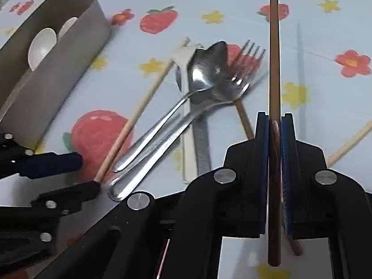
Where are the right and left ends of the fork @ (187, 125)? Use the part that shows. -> (267, 52) and (109, 196)
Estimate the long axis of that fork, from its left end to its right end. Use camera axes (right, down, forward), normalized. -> [0.74, -0.68, -0.02]
